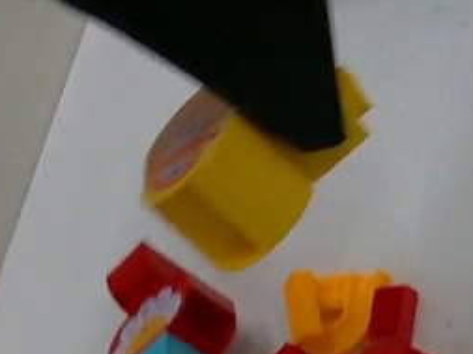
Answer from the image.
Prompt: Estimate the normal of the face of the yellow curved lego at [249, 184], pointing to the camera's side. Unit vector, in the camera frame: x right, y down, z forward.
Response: x=0.43, y=-0.07, z=-0.90

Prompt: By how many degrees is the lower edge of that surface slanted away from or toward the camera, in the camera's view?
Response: 4° toward the camera

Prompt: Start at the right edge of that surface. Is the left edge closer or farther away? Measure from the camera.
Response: closer

